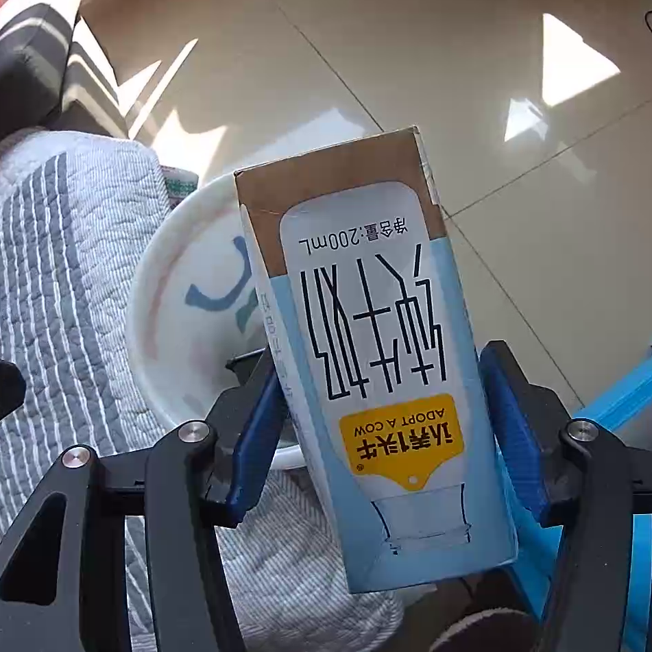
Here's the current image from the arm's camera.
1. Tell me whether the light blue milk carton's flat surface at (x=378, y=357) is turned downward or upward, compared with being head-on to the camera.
downward
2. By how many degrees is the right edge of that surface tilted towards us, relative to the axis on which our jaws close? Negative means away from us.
0
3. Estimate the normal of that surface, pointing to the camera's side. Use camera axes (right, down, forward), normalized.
[-0.14, 0.08, -0.99]
